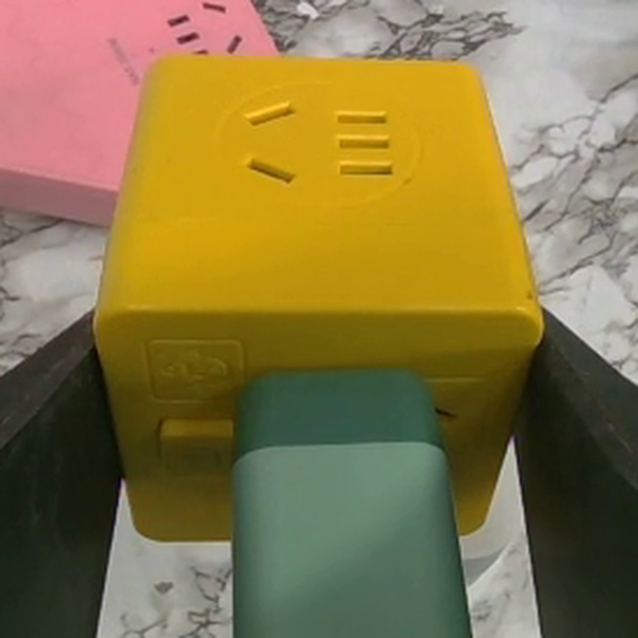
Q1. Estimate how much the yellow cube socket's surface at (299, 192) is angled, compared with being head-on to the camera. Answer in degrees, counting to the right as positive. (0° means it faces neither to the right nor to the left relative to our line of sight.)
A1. 1

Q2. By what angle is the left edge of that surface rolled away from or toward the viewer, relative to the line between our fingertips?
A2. 4° toward.

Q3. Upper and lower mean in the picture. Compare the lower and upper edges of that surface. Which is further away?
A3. Upper.

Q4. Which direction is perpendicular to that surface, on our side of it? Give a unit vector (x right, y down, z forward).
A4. [0.03, -0.64, -0.77]

